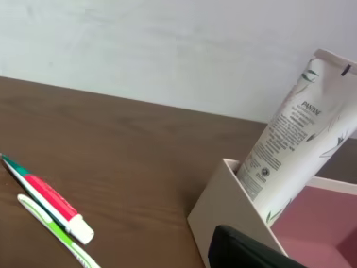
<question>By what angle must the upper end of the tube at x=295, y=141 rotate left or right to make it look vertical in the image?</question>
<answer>Turn it 30 degrees left.</answer>
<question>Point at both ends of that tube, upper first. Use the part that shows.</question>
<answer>x=346, y=54 and x=252, y=217</answer>
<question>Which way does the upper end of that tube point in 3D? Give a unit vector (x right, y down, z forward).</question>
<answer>x=0.36, y=-0.91, z=-0.20</answer>
